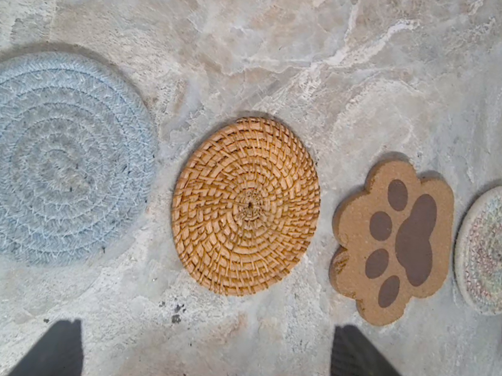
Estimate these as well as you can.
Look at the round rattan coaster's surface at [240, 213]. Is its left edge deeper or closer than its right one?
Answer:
closer
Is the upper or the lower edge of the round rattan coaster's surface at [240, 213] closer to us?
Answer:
upper
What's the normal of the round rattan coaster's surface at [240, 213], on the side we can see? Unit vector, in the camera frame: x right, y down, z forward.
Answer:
x=0.47, y=0.24, z=-0.85
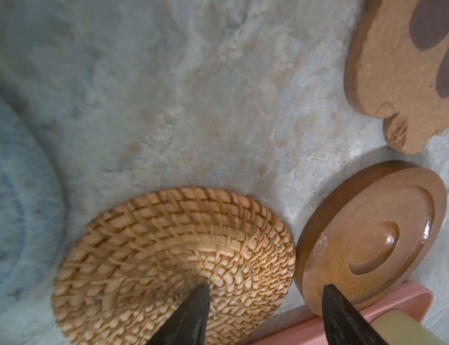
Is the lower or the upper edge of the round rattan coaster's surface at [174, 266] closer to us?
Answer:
upper
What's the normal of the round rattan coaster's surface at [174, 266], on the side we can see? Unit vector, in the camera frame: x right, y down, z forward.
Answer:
x=0.12, y=0.39, z=-0.91
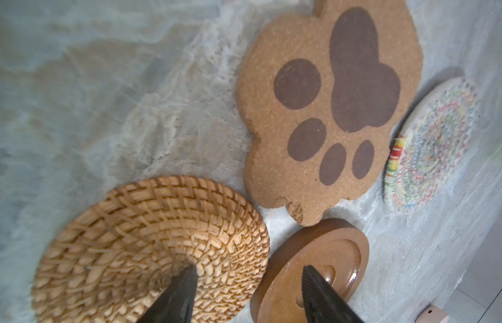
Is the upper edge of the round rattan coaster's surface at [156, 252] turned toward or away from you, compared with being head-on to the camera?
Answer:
toward
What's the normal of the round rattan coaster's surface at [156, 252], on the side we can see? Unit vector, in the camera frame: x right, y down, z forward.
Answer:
x=0.36, y=0.30, z=-0.88
